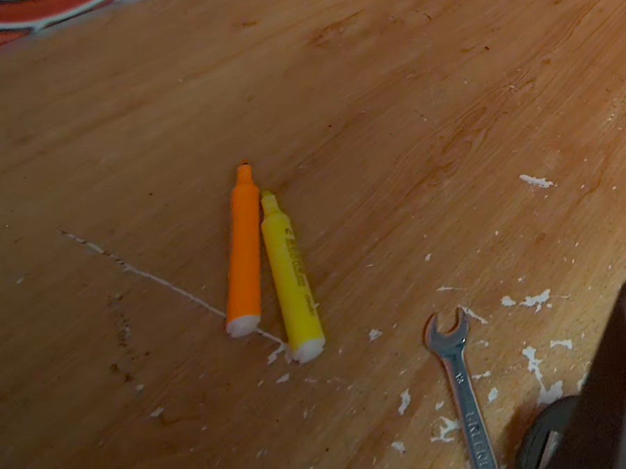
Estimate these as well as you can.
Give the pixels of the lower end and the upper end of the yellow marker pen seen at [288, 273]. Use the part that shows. [311, 359] and [266, 190]
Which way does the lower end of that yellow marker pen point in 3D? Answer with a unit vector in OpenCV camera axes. (0.29, 0.77, -0.56)
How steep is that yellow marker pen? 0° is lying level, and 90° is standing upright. 0 degrees
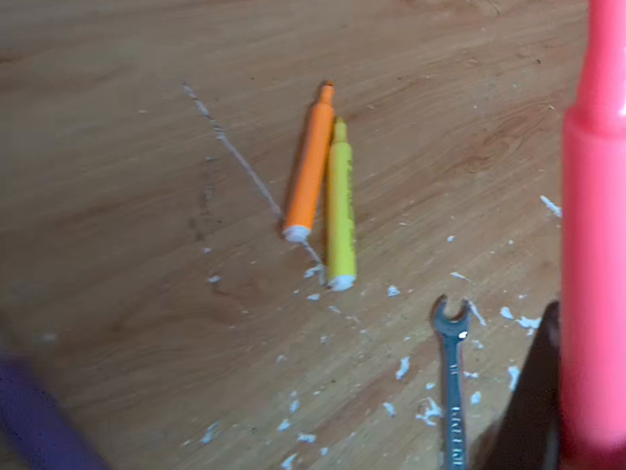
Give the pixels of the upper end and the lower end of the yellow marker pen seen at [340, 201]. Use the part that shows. [339, 118] and [341, 290]
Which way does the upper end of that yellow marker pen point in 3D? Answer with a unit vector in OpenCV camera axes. (-0.06, -0.92, 0.40)
